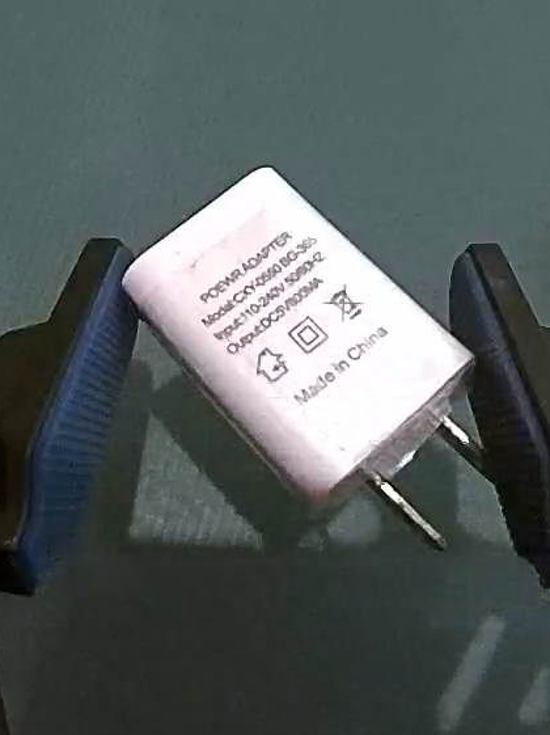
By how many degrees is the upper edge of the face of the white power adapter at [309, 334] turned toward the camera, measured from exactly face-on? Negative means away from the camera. -23
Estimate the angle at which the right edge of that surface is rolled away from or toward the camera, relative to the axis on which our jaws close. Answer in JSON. {"direction": "toward", "degrees": 1}
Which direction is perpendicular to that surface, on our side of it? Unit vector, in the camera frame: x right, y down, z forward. x=-0.01, y=-0.36, z=-0.93
